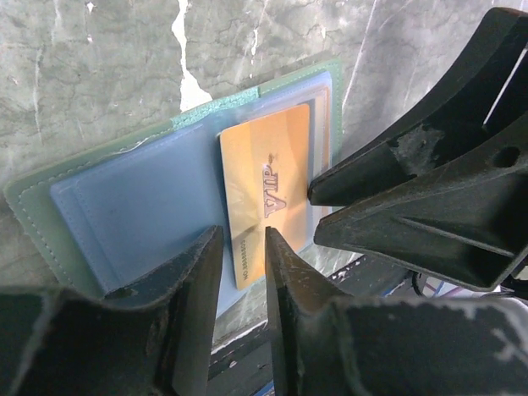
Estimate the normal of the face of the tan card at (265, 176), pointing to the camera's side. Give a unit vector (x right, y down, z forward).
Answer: (0.71, 0.21, -0.68)
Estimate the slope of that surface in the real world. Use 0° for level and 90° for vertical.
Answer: 5°
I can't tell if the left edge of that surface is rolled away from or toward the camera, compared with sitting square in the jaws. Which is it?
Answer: Toward the camera
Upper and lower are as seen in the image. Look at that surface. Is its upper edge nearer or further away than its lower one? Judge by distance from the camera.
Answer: Nearer
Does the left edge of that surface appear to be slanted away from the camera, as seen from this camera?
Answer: No
